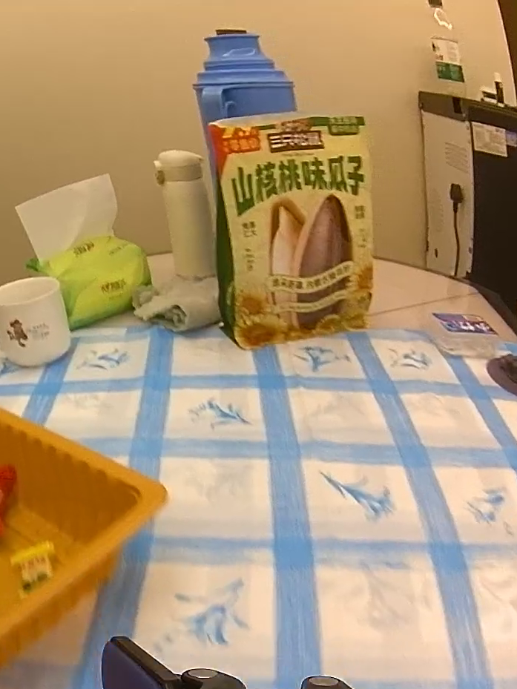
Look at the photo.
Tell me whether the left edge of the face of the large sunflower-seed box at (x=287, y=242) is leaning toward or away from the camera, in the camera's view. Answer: Toward.
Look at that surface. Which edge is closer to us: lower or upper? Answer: Upper.
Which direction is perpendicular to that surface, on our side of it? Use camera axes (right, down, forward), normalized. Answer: (0.48, 0.41, -0.78)
